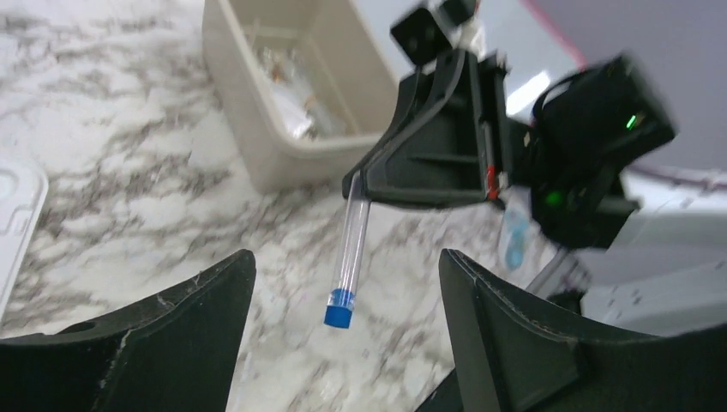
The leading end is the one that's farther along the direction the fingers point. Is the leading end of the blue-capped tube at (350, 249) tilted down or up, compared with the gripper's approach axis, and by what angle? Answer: Up by 12°.
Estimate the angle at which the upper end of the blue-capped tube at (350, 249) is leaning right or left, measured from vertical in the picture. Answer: Right by 9°.
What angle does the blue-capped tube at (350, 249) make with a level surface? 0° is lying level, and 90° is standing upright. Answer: 5°.
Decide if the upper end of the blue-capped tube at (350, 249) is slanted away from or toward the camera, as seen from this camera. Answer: Away from the camera.
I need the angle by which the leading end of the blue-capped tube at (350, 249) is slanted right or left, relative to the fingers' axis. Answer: Right by 8°.
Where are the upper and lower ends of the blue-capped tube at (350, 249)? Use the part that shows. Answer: (363, 174) and (338, 327)
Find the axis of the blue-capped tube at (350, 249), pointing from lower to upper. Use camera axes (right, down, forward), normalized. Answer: x=0.14, y=-0.87, z=0.48
